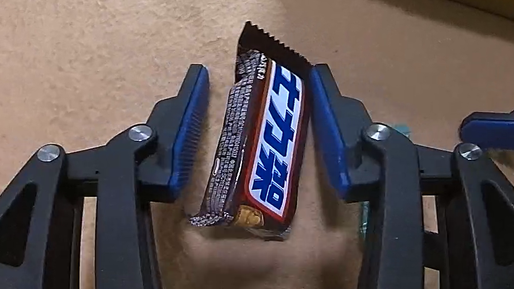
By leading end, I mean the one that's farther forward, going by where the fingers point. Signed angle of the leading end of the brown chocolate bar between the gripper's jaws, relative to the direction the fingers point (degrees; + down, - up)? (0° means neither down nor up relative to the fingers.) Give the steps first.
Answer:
Ends: upper (277, 25); lower (246, 234)
Axis, lower to upper (right, down, forward): x=0.14, y=-0.96, z=0.25
Fingers: x=0.00, y=-0.68, z=0.73
Result: -32
